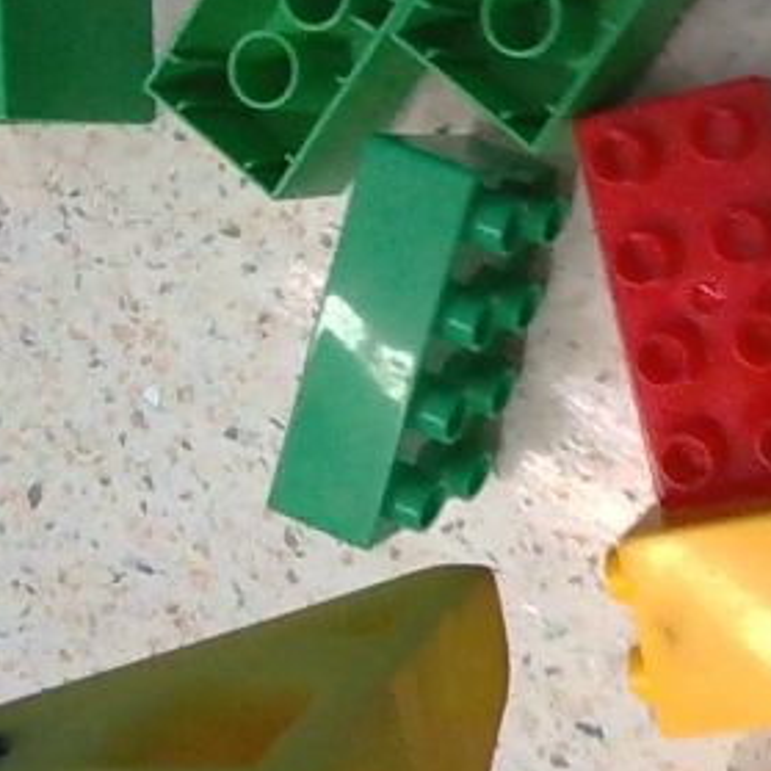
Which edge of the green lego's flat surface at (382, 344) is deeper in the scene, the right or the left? the left edge
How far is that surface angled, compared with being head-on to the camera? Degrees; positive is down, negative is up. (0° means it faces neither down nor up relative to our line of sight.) 11
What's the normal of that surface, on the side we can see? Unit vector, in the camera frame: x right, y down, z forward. x=-0.49, y=0.20, z=-0.85
